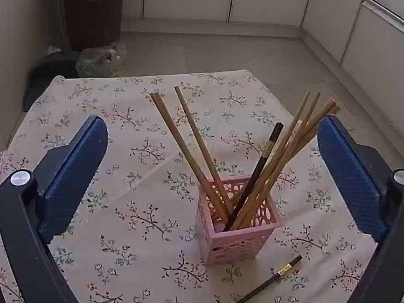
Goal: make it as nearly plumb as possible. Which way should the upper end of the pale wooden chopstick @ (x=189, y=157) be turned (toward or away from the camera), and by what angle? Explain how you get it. Ends: upper (x=153, y=92); lower (x=228, y=220)
Axis, lower to upper (right, down, forward): x=-0.43, y=-0.79, z=-0.45
Up: x=0.11, y=-0.62, z=-0.77
Result: turn it 19° toward the camera
